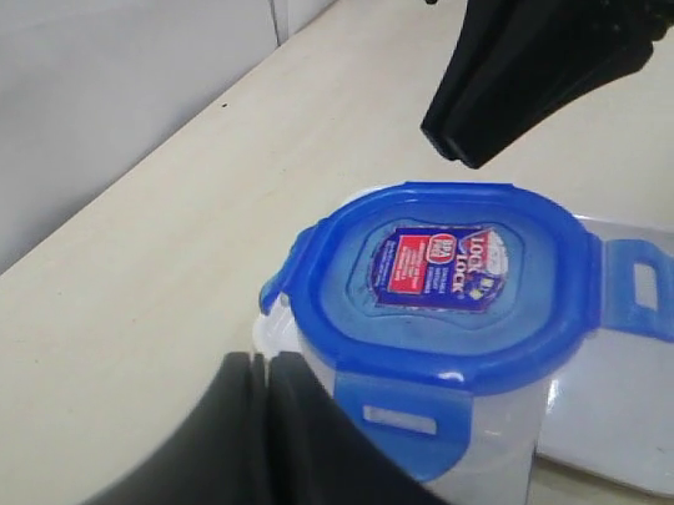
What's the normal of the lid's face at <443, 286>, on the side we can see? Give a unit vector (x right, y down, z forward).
(-0.19, -0.75, -0.63)

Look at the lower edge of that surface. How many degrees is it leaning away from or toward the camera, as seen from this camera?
toward the camera by 46°

